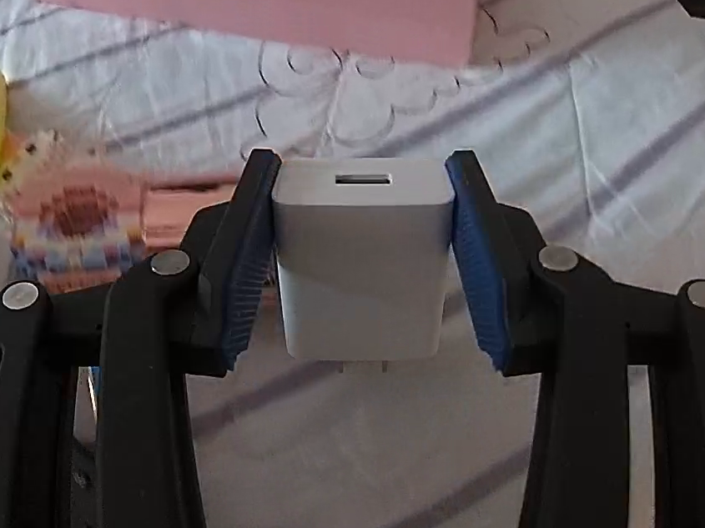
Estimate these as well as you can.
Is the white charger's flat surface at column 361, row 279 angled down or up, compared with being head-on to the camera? down
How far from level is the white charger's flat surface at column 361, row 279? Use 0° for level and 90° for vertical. 65 degrees
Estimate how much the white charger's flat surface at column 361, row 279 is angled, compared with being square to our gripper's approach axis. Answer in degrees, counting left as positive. 0
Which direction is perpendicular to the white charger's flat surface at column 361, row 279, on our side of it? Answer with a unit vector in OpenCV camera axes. (-0.01, 0.63, -0.77)
